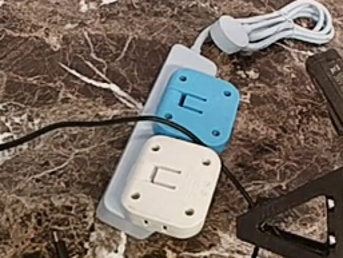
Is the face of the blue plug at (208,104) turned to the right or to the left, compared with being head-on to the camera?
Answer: right
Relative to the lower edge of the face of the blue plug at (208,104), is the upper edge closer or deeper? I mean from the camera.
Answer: deeper
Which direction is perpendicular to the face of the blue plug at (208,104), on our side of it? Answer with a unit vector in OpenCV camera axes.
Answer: x=0.15, y=-0.57, z=-0.81
